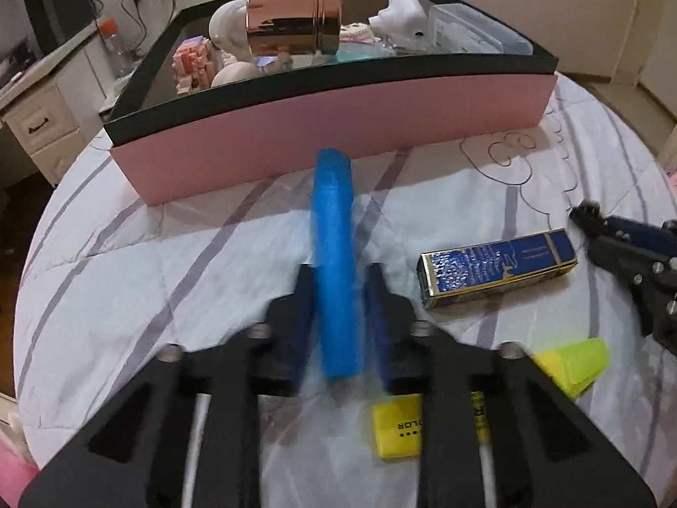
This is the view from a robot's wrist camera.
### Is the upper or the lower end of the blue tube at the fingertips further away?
The upper end.

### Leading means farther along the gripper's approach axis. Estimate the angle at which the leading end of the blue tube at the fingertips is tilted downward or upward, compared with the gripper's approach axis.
39° upward.

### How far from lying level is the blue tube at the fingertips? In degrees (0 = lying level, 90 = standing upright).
5°.

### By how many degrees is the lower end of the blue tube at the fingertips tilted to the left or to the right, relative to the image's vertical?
3° to the right.

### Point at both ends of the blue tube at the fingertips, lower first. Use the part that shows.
(x=342, y=377) and (x=329, y=148)

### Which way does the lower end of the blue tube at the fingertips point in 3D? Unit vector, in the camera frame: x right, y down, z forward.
x=0.06, y=0.91, z=-0.41

